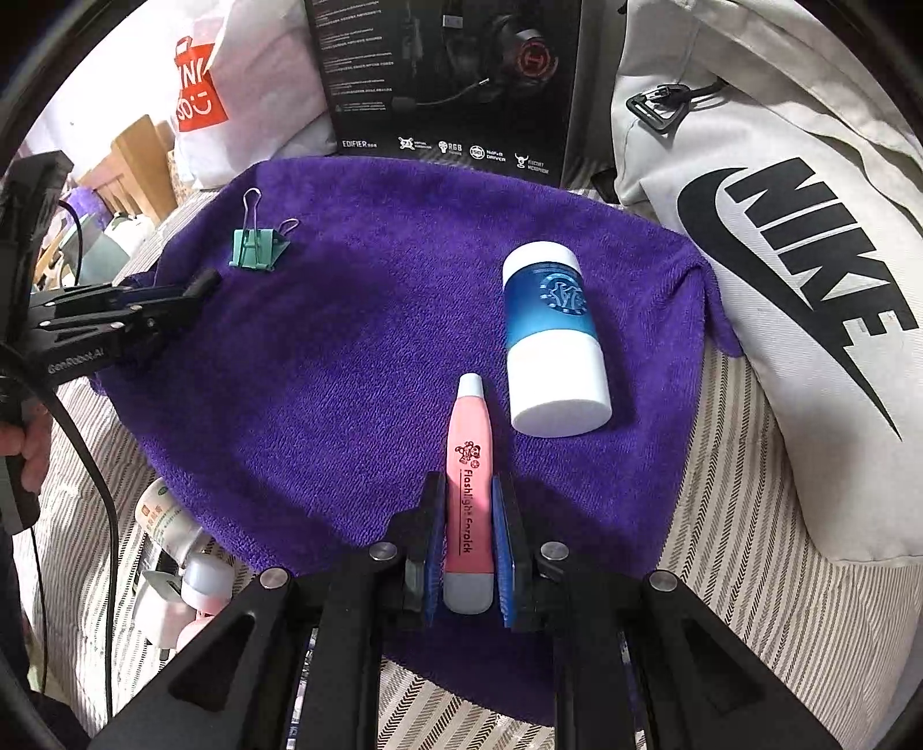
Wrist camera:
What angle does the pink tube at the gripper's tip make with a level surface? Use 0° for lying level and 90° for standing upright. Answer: 3 degrees
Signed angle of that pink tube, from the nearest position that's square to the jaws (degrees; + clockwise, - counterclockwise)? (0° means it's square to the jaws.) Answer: 2
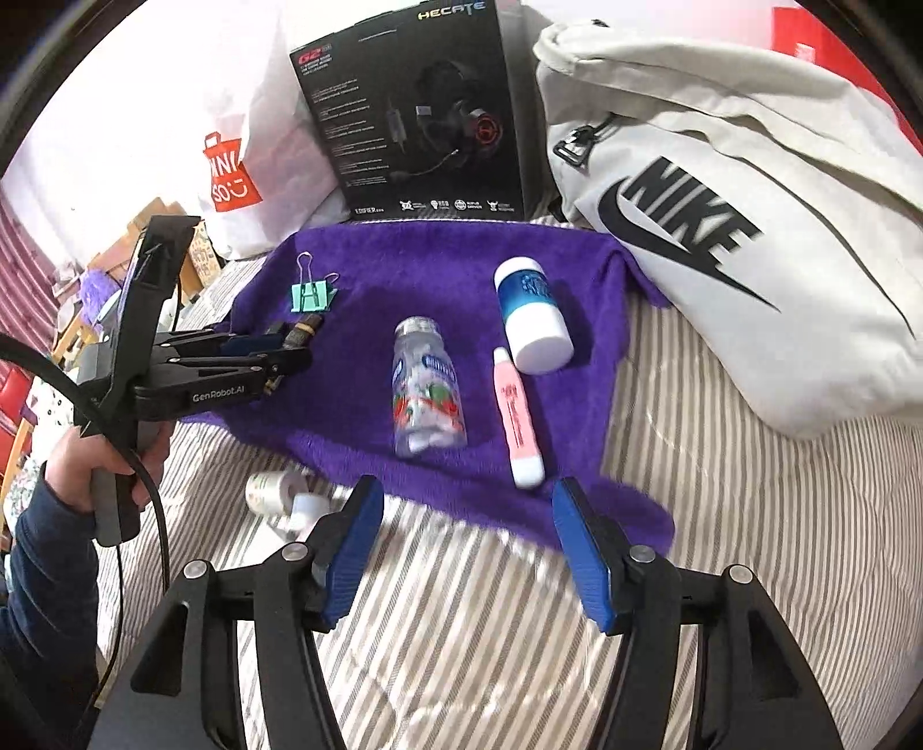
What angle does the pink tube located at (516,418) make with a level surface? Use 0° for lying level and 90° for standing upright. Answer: 1 degree
